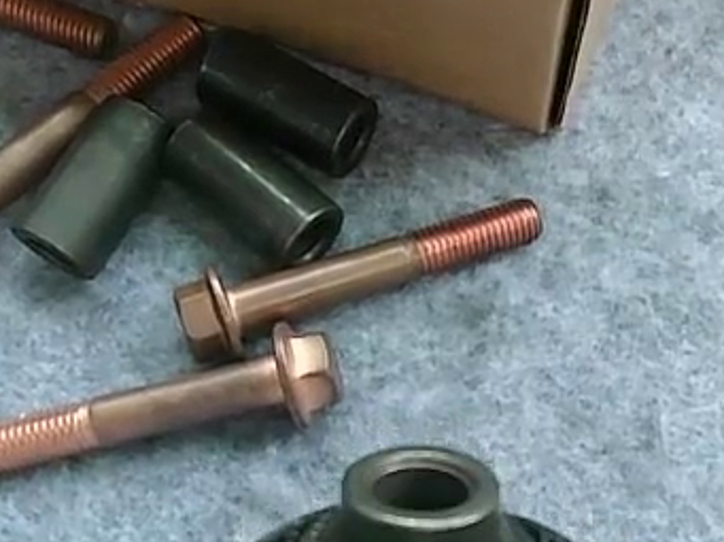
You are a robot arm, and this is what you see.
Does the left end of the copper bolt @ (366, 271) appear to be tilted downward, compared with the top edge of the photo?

Yep

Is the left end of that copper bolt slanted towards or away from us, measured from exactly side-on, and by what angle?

Towards by 11 degrees

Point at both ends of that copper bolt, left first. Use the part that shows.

(183, 330) and (540, 214)

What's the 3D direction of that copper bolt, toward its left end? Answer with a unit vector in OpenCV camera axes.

[-0.93, 0.31, -0.18]

